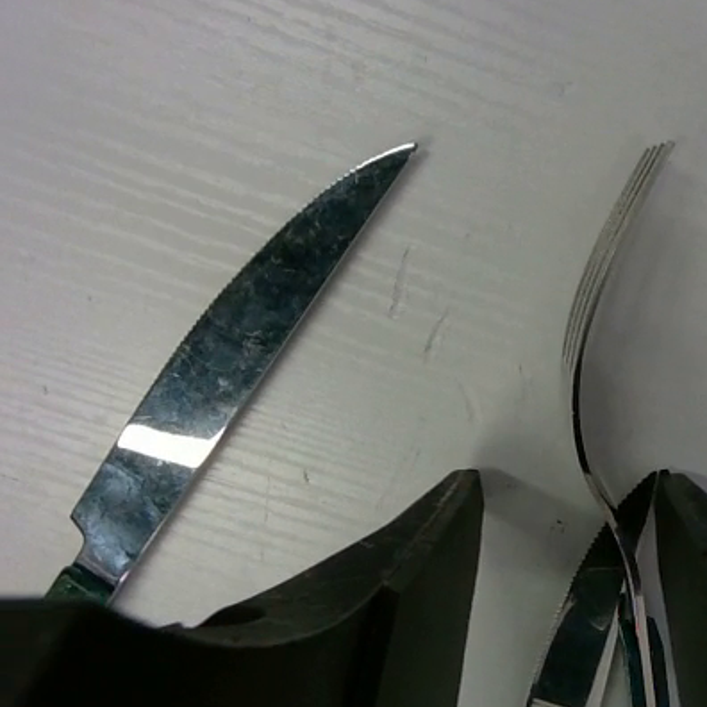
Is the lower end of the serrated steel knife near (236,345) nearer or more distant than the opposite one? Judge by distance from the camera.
More distant
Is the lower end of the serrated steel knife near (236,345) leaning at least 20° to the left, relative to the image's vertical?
Yes
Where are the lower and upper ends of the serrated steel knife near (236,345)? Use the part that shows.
(57,596) and (394,128)
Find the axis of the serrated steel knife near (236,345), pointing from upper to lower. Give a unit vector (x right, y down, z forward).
x=-0.56, y=0.75, z=0.35
